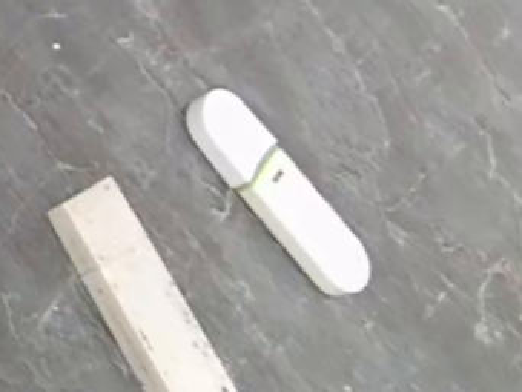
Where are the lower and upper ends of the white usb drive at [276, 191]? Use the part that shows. [358, 291] and [199, 98]
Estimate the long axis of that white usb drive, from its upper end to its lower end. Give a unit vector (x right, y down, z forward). [0.59, 0.76, 0.28]
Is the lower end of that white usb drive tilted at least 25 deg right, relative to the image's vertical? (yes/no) Yes.
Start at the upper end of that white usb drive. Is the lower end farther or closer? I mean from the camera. Farther.
